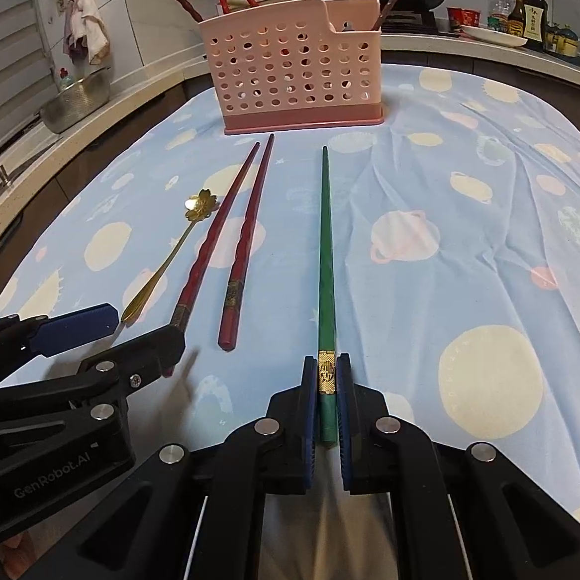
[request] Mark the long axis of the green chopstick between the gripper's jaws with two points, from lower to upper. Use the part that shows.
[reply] (327, 444) and (325, 146)
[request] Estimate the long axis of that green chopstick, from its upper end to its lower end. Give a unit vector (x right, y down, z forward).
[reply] [-0.07, 0.75, -0.65]
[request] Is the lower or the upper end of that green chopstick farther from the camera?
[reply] Upper.
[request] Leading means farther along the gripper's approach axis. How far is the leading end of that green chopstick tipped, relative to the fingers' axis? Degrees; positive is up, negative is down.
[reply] 34
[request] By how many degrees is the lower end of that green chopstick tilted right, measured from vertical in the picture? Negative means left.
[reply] 0
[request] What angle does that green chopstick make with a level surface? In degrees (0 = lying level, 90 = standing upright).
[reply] 3 degrees.
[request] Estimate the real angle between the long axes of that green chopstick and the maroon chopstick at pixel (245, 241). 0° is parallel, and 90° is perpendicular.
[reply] 3 degrees.
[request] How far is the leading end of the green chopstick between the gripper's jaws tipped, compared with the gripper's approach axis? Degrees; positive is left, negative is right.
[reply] 1
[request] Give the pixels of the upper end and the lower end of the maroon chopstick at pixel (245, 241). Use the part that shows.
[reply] (273, 134) and (225, 351)
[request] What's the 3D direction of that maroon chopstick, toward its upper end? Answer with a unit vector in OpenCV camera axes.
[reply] [0.04, -0.78, 0.62]
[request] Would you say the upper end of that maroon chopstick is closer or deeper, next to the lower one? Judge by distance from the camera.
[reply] Deeper.
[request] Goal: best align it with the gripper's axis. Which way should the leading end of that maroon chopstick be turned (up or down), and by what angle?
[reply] Turn it 37 degrees down.
